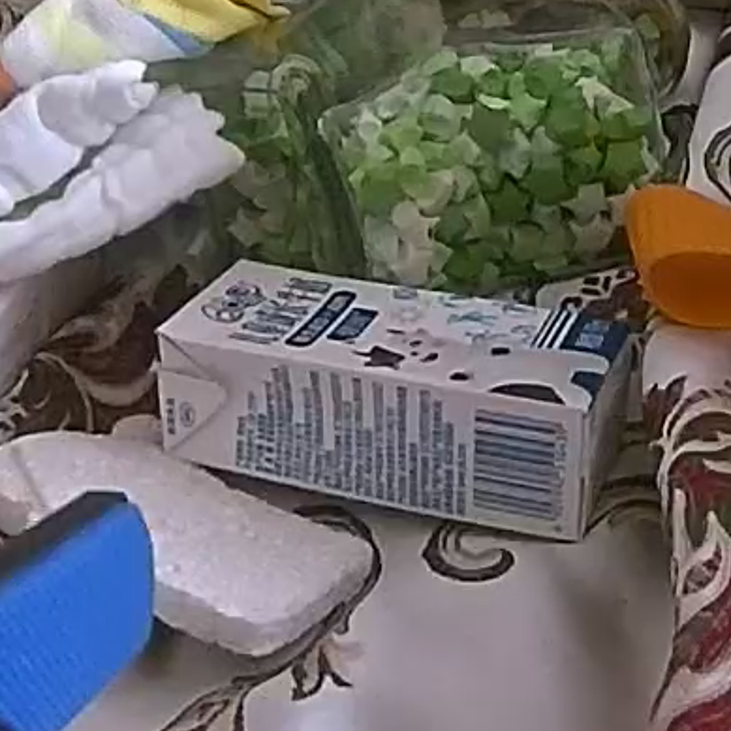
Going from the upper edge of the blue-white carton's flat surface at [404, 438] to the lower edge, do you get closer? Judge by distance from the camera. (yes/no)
No
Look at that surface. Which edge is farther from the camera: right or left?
The left edge
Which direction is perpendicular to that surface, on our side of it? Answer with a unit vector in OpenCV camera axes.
(-0.40, 0.39, -0.83)
